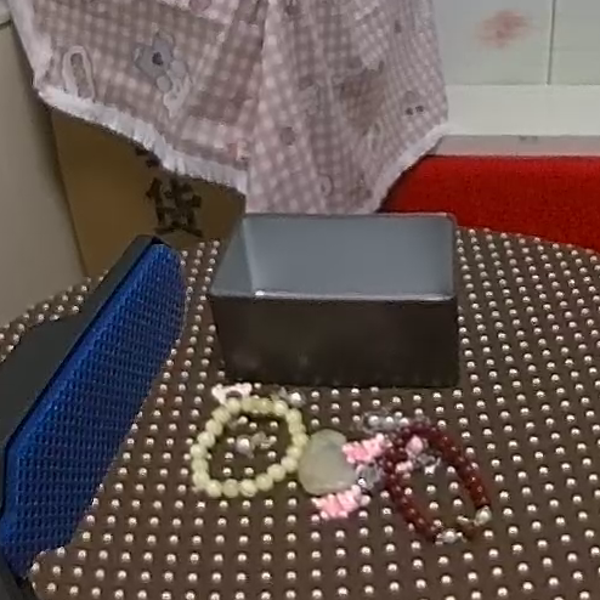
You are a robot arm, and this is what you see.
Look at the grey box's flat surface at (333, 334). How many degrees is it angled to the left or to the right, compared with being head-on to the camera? to the left by 9 degrees
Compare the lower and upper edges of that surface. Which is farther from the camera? the lower edge
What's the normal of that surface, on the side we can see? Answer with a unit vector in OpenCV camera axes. (-0.16, 0.60, -0.79)
